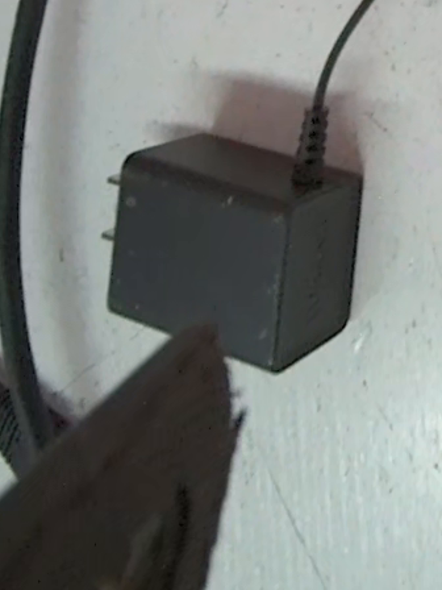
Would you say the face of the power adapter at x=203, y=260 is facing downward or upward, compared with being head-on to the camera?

Down

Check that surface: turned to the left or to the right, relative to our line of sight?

Left

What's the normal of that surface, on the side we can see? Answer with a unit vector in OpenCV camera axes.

[-0.68, 0.27, -0.68]

